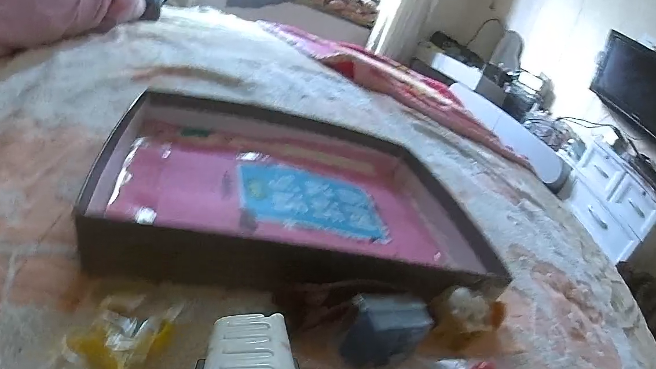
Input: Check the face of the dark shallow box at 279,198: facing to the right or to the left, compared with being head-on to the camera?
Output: Right.
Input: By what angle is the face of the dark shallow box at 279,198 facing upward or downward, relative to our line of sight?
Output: Up by 59 deg.
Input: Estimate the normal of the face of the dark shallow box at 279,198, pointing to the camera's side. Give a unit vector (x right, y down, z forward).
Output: [0.36, -0.83, -0.42]
